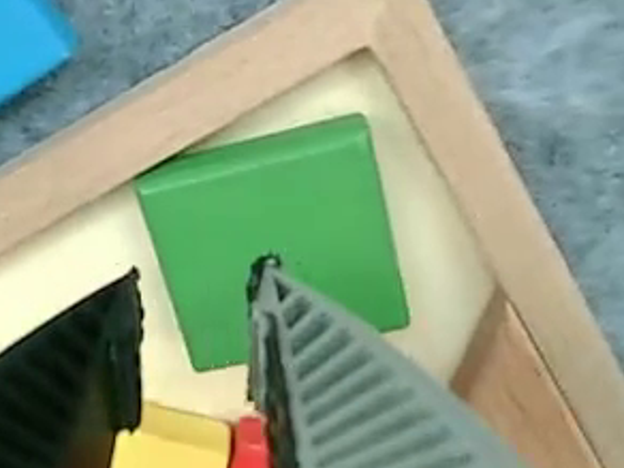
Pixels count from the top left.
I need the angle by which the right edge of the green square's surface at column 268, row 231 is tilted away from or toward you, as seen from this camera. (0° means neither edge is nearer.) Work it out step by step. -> Normal (right, down, forward): (0.08, 0.48, -0.88)
Result: 2° away
